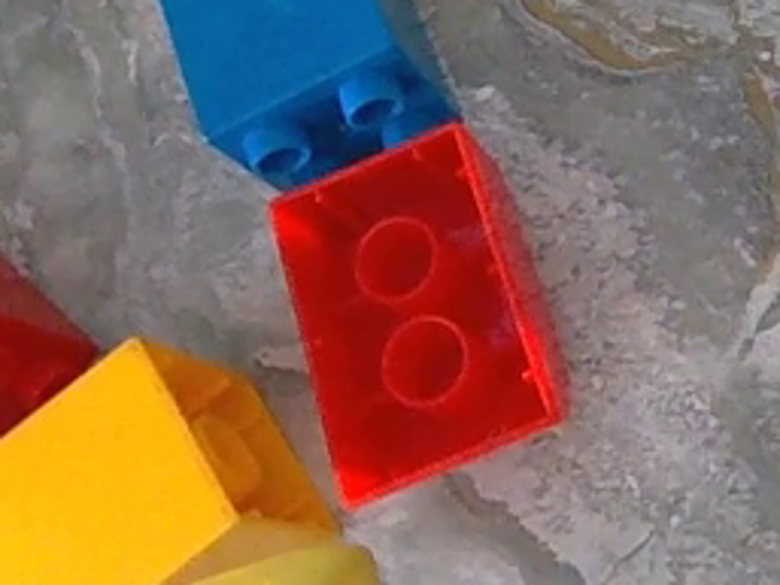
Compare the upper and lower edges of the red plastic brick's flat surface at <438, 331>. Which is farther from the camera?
Upper

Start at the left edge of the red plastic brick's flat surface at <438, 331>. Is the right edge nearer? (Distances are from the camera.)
Yes

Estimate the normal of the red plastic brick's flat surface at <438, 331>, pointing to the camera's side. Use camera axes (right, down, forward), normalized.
x=-0.33, y=-0.30, z=-0.90

